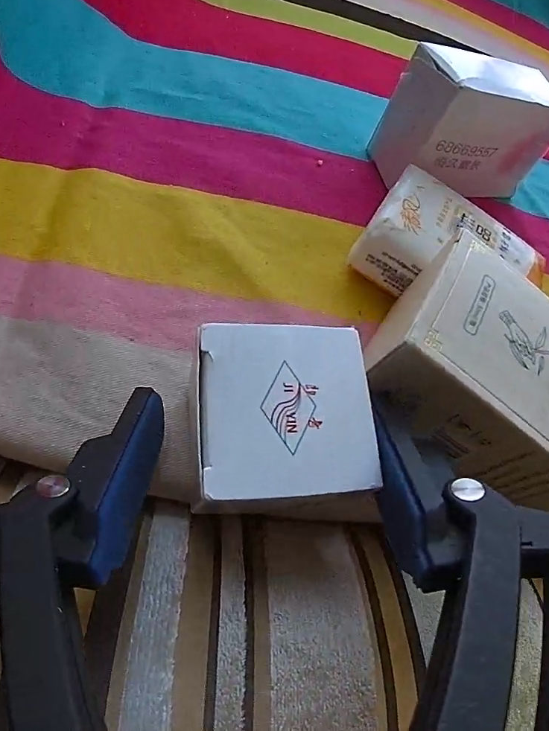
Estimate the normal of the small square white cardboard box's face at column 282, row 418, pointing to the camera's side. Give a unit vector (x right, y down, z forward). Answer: x=0.14, y=-0.36, z=-0.92
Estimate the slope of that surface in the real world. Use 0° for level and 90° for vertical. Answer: 6 degrees.
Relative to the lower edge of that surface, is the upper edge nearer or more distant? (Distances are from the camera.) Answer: More distant.
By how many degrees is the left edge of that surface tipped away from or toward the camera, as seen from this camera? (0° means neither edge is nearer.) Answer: Toward by 10 degrees.
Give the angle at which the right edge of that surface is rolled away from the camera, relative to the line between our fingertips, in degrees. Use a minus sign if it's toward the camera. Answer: 6
